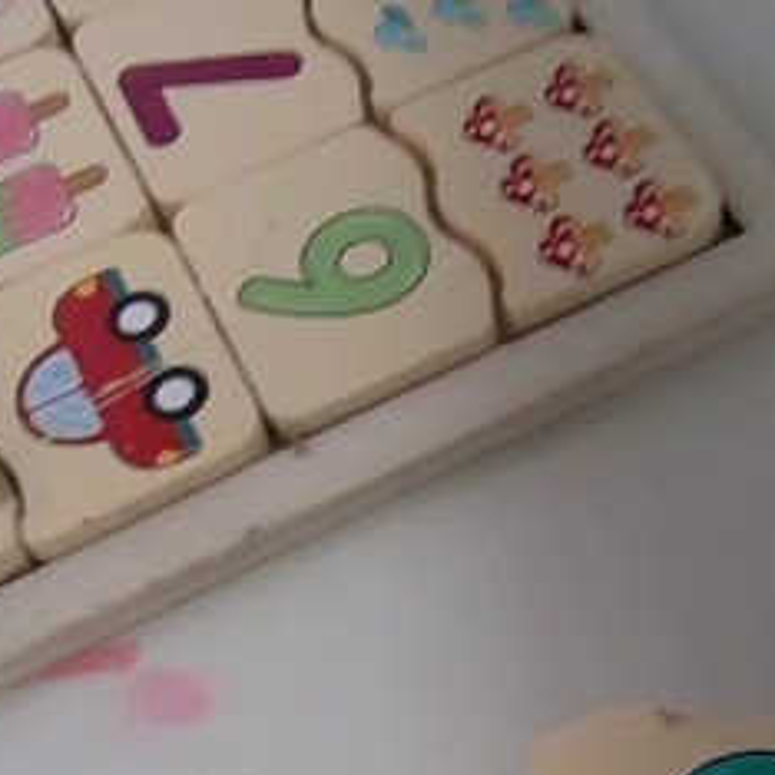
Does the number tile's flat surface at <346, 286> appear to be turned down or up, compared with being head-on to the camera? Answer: Up
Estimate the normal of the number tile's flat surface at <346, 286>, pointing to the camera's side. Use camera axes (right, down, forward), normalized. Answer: (-0.19, -0.64, -0.75)
